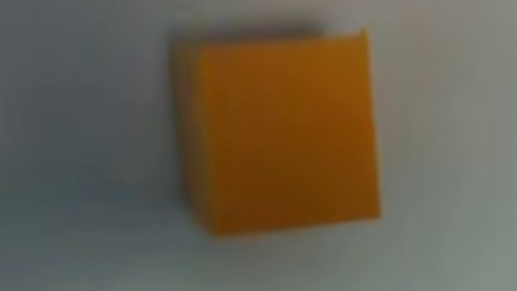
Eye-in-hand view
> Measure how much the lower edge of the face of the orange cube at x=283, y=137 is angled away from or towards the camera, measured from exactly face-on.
2 degrees towards.
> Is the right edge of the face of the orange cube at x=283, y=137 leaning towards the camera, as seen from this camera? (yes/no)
No.
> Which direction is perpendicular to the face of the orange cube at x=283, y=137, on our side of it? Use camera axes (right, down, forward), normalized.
x=0.15, y=-0.02, z=-0.99
